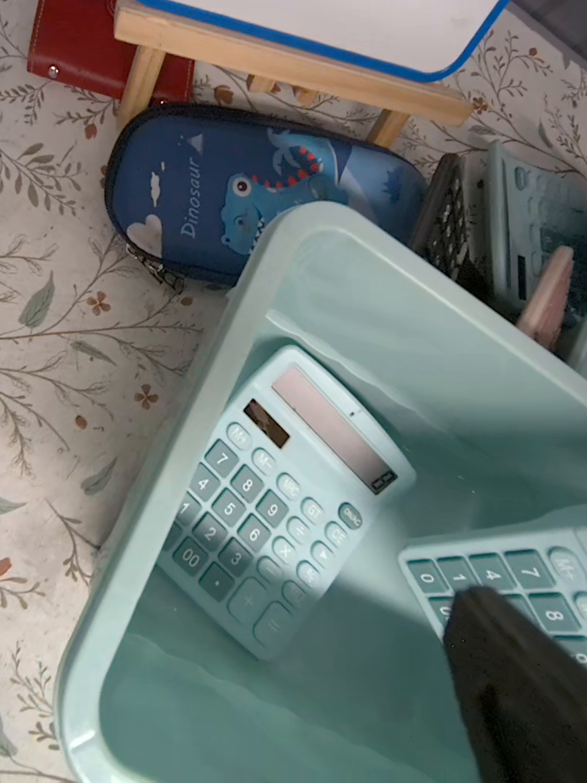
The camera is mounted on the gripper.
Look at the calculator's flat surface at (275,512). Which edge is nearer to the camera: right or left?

left

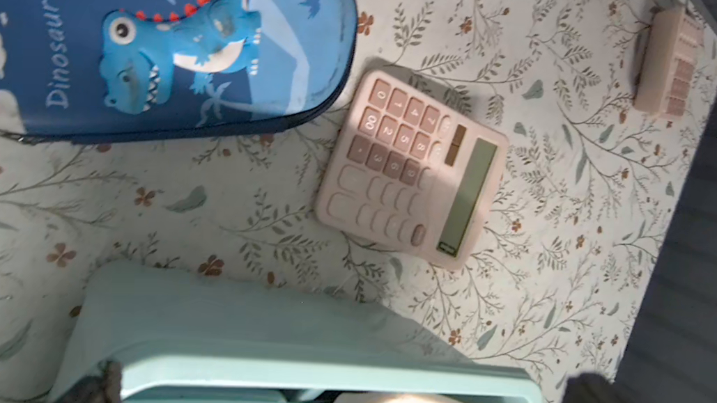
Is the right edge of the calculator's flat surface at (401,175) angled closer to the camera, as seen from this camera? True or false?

false

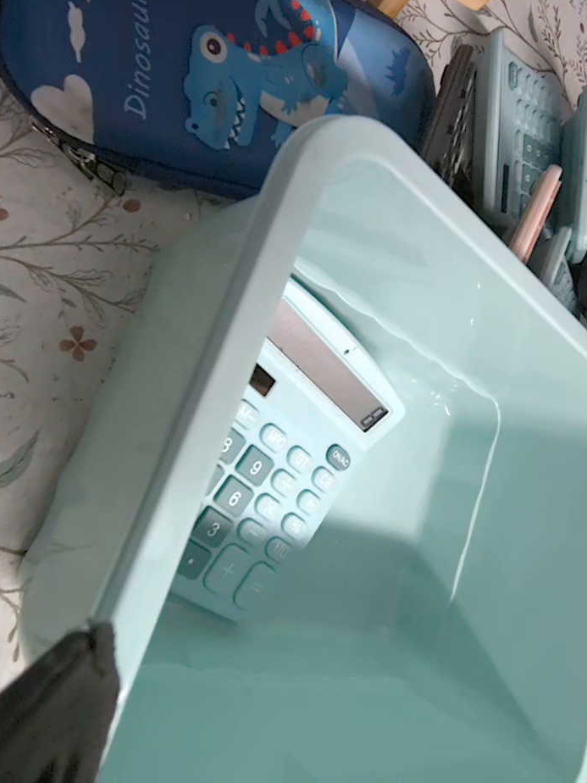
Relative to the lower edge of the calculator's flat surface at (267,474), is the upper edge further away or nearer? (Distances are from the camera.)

nearer

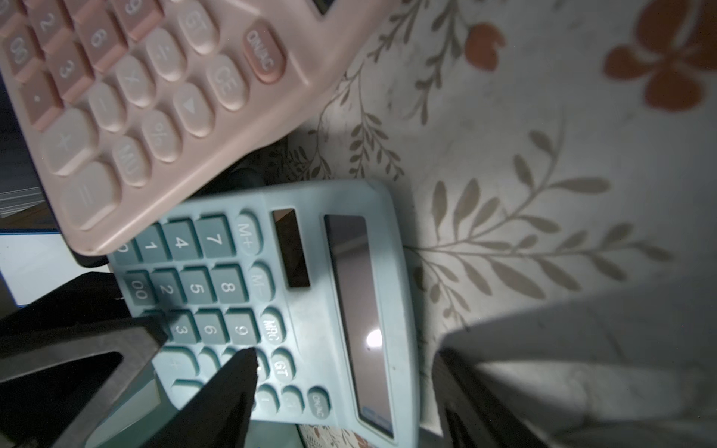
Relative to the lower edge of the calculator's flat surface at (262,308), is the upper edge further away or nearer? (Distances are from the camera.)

nearer

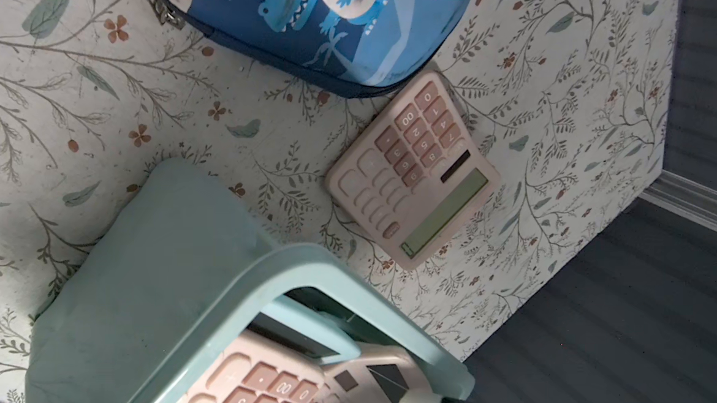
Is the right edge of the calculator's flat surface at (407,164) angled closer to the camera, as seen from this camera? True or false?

false

